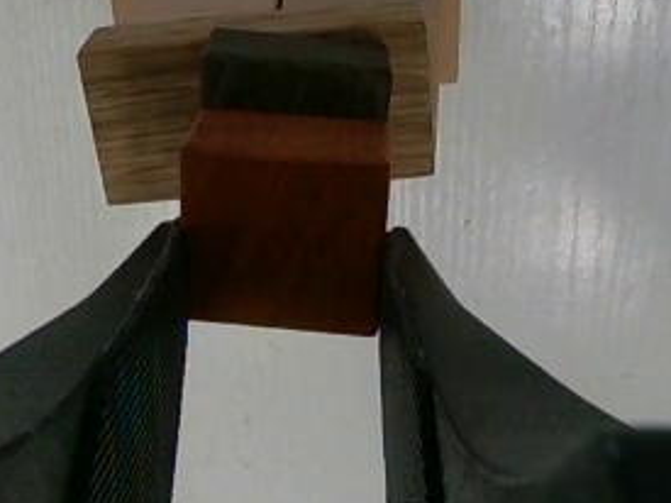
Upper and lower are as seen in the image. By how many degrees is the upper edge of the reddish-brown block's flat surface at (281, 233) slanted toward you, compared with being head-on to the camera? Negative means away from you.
25
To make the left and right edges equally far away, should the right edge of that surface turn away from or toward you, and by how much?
turn it 5° away from me
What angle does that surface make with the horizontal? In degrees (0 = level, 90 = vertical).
6°
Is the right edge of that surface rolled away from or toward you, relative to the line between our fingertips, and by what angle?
2° toward
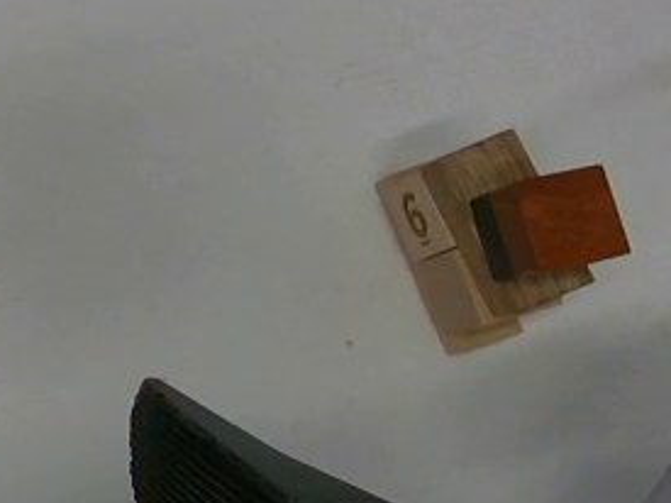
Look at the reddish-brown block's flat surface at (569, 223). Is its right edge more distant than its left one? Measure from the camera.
yes
